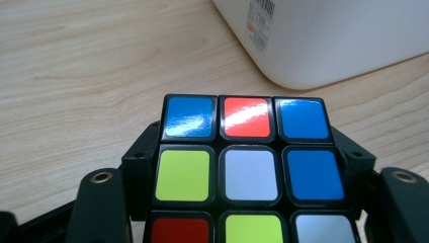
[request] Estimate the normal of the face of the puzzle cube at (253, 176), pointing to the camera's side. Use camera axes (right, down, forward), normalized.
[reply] [0.01, -0.49, -0.87]
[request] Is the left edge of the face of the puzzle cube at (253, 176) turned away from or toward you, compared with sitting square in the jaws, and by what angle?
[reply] 0°.
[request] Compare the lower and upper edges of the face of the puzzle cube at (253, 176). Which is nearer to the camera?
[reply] Lower.
